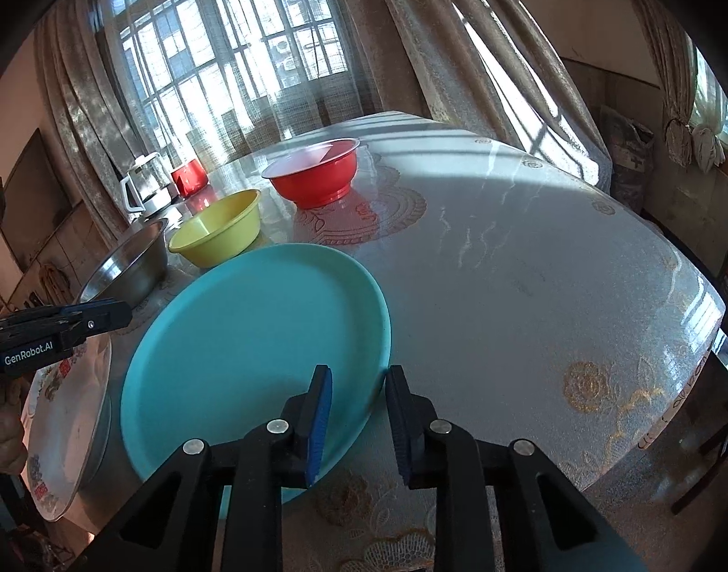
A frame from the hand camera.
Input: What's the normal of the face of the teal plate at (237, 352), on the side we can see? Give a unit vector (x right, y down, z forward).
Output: x=-0.22, y=-0.72, z=-0.66
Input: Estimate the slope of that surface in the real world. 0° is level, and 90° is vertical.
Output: 0 deg
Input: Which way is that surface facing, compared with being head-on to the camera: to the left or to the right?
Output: To the left
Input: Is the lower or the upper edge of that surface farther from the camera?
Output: The upper edge
